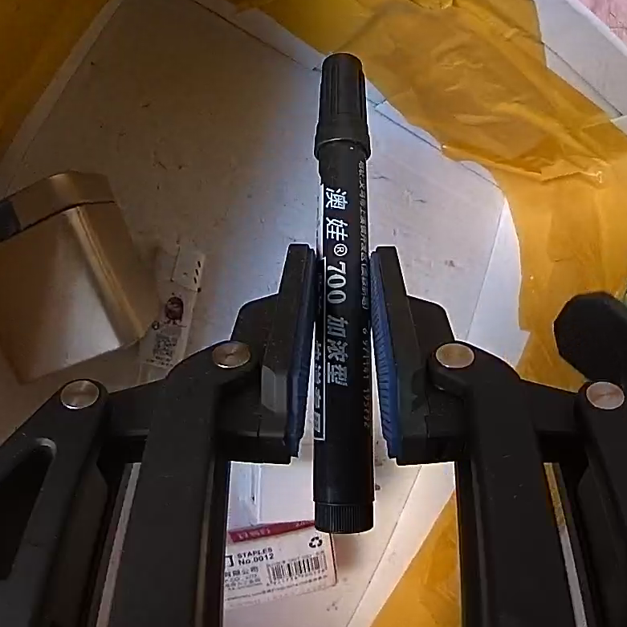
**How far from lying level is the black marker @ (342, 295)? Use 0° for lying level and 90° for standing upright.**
15°

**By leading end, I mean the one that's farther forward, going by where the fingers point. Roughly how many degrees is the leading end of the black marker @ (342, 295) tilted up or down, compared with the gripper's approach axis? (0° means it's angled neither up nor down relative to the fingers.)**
43° up

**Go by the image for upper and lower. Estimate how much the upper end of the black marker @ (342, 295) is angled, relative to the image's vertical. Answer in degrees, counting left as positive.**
1

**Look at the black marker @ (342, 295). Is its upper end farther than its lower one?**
yes

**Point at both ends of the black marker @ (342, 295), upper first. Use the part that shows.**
(339, 54) and (344, 532)

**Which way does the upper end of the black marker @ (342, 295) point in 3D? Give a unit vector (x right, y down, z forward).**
(0.01, -0.98, 0.19)

